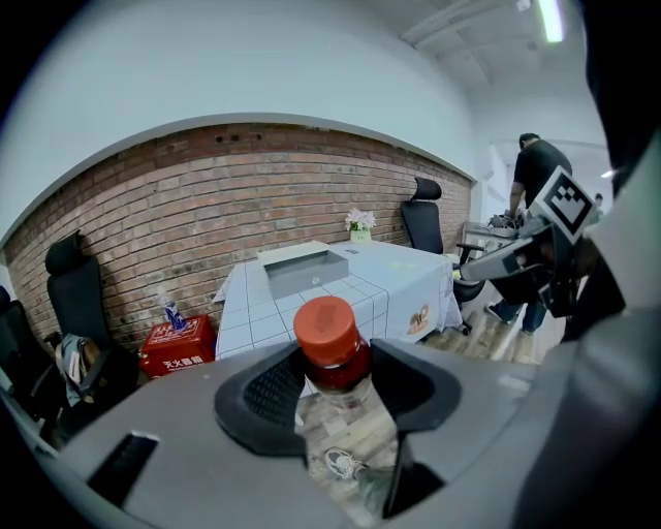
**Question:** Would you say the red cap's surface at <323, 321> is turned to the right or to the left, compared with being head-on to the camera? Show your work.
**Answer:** Normal (right, down, forward): x=-0.19, y=-0.80, z=-0.57
Result: to the left

